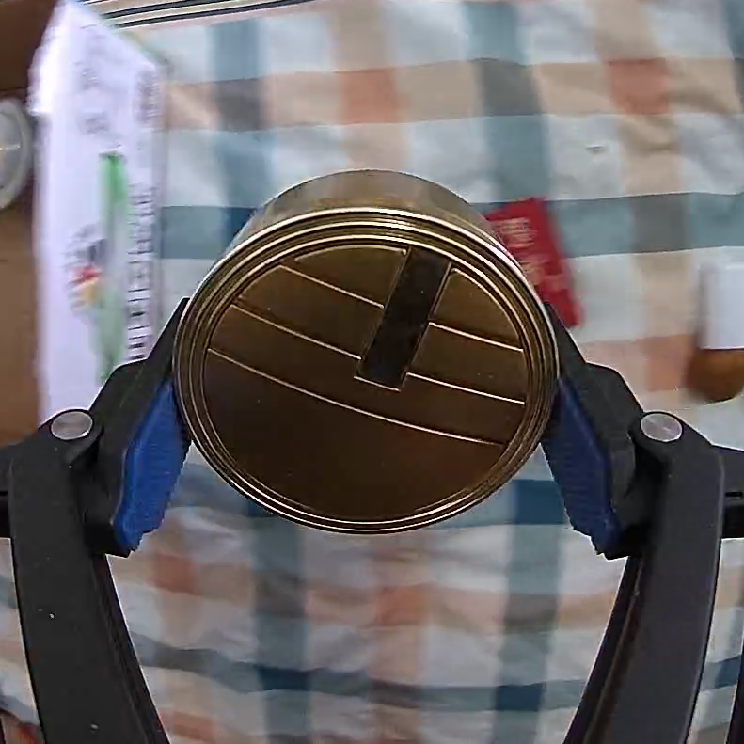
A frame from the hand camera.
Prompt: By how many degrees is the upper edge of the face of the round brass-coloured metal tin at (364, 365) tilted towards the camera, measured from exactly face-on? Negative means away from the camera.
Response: 24

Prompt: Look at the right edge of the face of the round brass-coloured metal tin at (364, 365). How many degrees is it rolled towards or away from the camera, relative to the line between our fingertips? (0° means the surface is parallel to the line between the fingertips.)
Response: 2° towards the camera

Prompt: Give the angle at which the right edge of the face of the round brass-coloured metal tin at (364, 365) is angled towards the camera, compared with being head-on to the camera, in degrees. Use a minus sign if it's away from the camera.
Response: 1

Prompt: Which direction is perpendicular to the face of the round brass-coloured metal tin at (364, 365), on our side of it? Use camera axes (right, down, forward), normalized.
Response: (-0.01, 0.42, -0.91)

